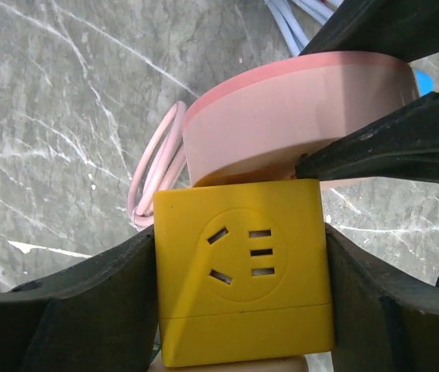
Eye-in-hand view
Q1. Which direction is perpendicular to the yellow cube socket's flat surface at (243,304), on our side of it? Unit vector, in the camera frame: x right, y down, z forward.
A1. x=-0.08, y=-0.14, z=-0.99

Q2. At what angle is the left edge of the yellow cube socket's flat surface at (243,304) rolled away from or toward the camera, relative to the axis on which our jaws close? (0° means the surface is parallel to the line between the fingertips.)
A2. toward by 2°

